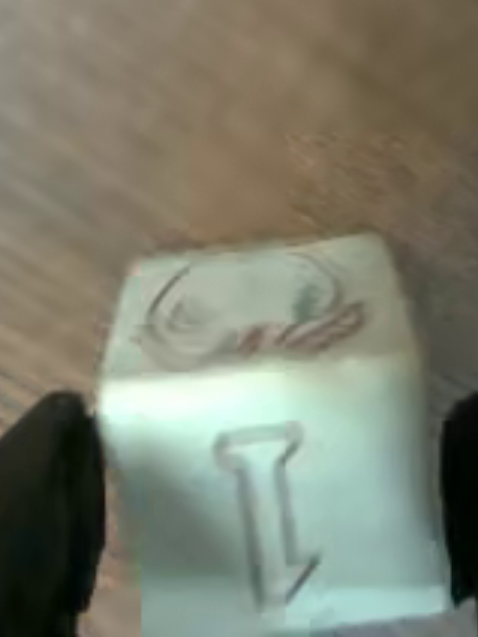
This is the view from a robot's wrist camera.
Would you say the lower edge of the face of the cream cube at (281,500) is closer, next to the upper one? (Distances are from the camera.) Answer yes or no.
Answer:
no
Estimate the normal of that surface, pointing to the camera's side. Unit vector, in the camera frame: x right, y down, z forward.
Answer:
(-0.05, 0.41, -0.91)
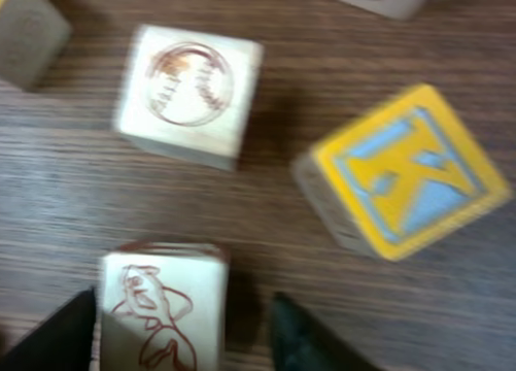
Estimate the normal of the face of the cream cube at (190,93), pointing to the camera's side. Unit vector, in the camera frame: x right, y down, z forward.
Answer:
(0.07, -0.05, -1.00)
